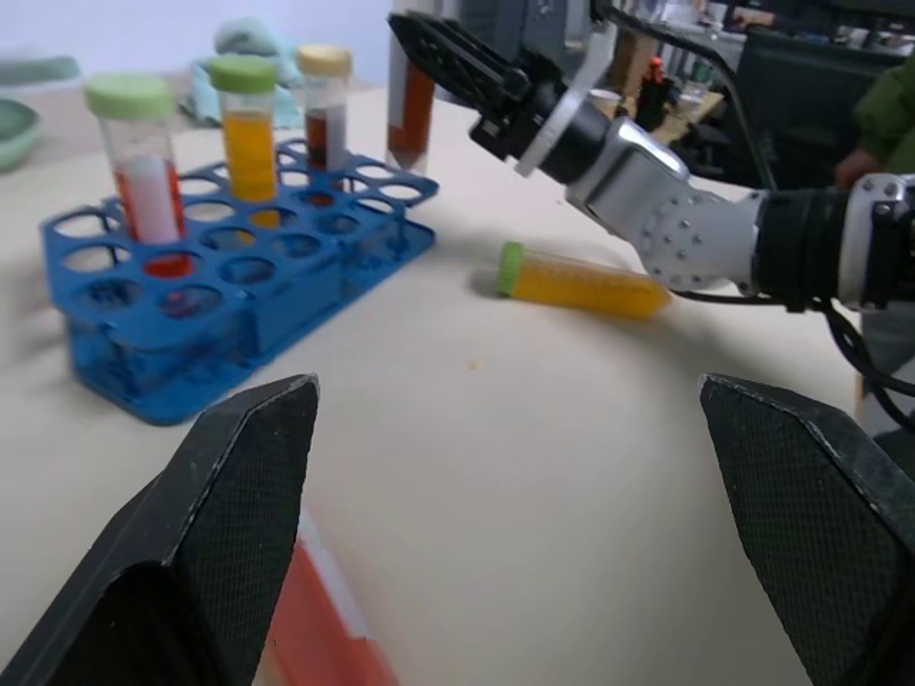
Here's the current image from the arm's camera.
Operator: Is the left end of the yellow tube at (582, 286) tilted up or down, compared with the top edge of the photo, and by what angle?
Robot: Up by 13 degrees
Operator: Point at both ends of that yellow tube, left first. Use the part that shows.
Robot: (499, 267) and (668, 305)
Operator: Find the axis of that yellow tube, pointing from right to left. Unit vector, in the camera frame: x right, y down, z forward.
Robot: (-0.98, -0.21, -0.03)
